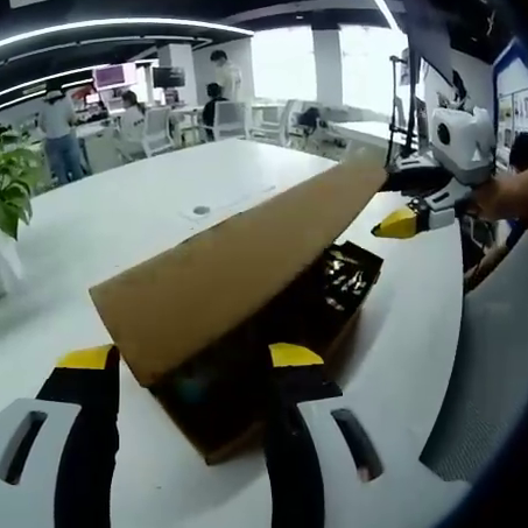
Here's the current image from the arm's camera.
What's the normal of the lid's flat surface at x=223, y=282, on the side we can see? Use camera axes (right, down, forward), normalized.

(0.19, -0.61, -0.77)

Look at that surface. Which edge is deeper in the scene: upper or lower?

The upper edge

